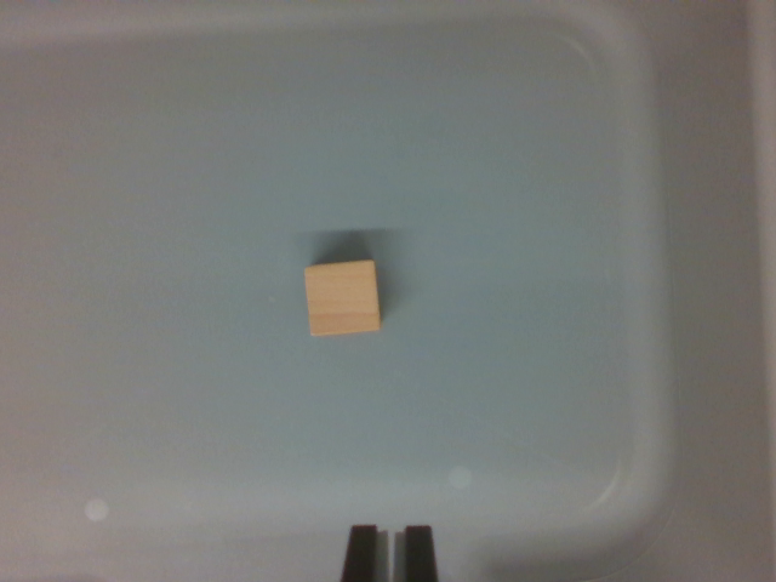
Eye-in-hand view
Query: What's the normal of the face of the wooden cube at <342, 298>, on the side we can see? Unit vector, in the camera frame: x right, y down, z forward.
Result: x=0.00, y=0.04, z=-1.00
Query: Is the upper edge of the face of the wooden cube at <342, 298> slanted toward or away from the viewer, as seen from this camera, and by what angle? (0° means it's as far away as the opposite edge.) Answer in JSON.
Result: {"direction": "toward", "degrees": 3}
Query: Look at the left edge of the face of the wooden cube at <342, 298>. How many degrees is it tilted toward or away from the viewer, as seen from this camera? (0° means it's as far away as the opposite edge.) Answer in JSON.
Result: {"direction": "away", "degrees": 3}
